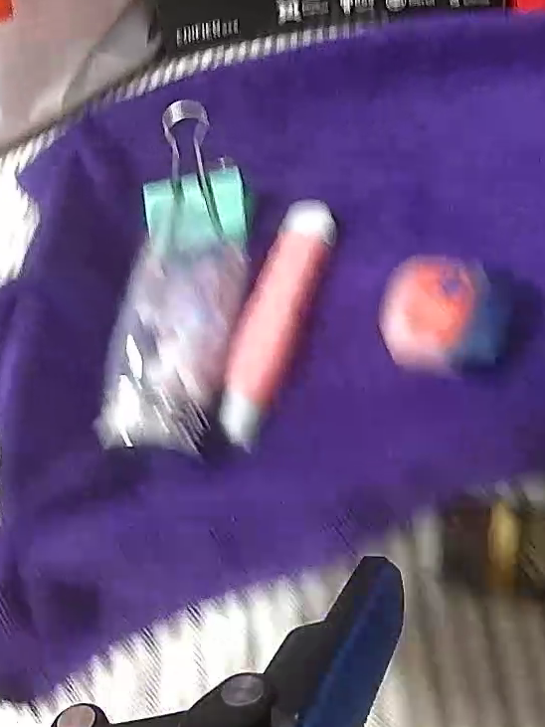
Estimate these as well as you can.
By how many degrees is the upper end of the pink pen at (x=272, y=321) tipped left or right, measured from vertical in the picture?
20° right
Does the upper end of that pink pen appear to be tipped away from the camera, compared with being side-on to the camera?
yes
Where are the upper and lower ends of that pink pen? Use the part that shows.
(x=320, y=201) and (x=232, y=444)
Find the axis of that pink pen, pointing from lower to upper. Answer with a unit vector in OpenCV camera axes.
[0.28, -0.84, 0.46]
